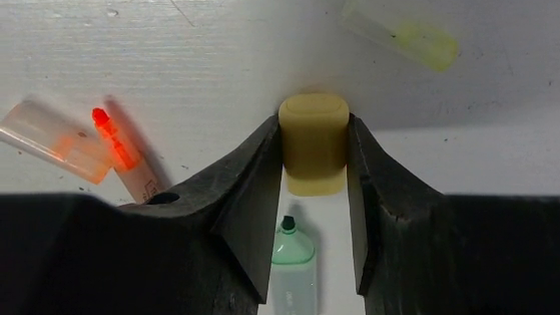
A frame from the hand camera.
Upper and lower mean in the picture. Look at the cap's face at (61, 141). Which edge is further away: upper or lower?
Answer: the lower edge
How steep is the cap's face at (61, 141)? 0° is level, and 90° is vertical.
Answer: 33°
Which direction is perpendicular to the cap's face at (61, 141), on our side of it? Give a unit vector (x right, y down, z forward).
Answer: [0.08, 0.21, -0.97]
